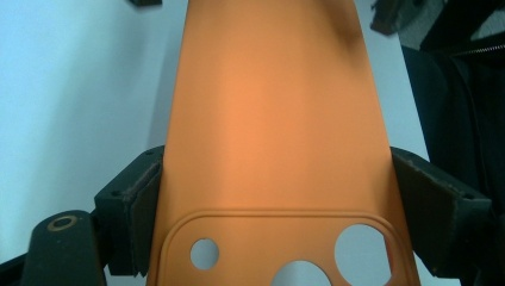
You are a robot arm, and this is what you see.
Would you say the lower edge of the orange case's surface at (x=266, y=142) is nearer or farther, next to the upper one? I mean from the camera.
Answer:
Nearer
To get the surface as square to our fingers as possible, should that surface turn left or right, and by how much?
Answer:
Turn it 3 deg left
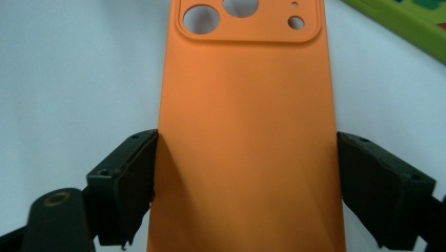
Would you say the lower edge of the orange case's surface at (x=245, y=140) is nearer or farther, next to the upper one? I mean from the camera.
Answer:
Nearer
